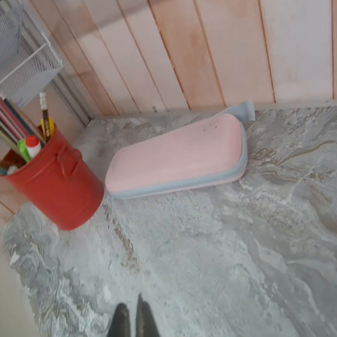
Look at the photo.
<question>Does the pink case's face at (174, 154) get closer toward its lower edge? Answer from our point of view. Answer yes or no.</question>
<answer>yes</answer>
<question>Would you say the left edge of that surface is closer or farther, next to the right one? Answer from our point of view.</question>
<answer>farther</answer>
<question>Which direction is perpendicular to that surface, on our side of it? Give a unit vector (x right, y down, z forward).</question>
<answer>x=-0.44, y=-0.51, z=-0.73</answer>
